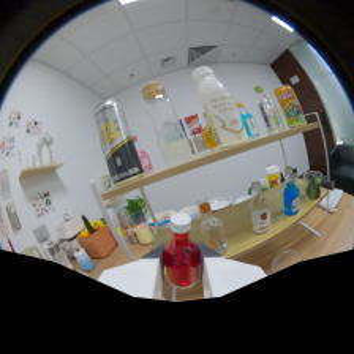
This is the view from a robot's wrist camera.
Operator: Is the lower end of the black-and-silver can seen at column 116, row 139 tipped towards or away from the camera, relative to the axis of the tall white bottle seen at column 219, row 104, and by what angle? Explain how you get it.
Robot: Ends: lower column 128, row 178; upper column 107, row 100
Axis, upper to lower (right, down, forward): [0.32, 0.94, 0.11]
Other ends: lower column 237, row 143; upper column 197, row 68
Other axis, upper to lower: [0.35, 0.93, 0.03]
Result: away by 5°
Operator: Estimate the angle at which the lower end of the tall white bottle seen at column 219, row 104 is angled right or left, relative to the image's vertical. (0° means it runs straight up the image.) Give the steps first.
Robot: Ends: lower column 237, row 143; upper column 197, row 68
Result: right by 28°
